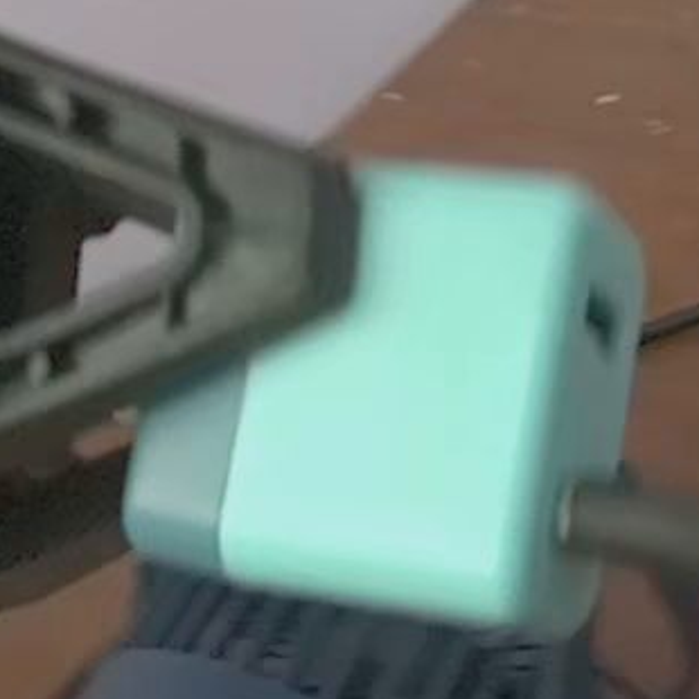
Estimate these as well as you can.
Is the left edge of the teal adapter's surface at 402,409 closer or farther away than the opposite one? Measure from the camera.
Farther away.

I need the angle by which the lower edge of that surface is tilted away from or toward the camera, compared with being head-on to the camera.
Toward the camera by 13°.

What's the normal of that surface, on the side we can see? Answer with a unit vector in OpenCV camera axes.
x=-0.38, y=-0.24, z=-0.90

